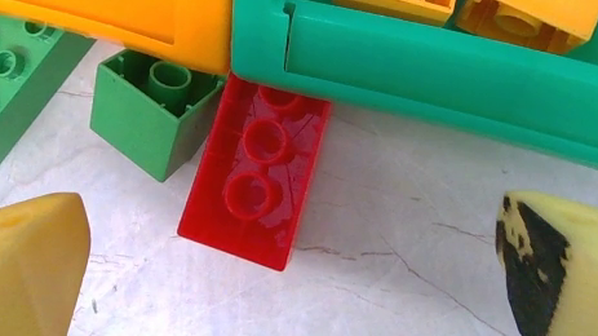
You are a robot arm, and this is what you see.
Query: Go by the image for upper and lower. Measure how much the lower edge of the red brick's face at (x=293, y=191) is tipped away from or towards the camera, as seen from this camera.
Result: 0°
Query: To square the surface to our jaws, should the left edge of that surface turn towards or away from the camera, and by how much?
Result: Turn it 5° towards the camera
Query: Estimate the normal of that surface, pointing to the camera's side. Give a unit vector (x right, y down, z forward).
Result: [-0.08, -0.04, -1.00]
